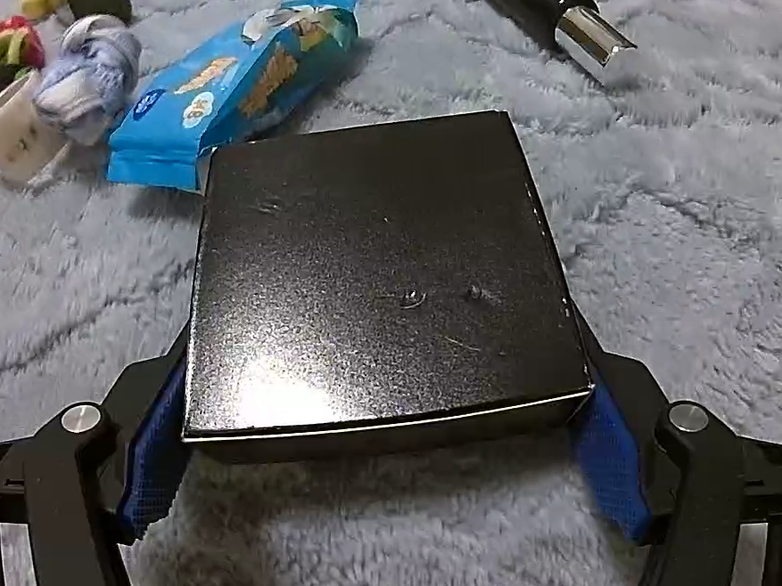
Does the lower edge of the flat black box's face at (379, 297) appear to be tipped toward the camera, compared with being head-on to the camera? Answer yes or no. yes
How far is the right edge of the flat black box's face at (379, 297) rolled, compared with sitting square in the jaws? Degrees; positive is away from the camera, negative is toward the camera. -4
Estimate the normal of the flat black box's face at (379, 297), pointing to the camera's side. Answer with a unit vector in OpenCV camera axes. x=-0.05, y=-0.51, z=-0.86
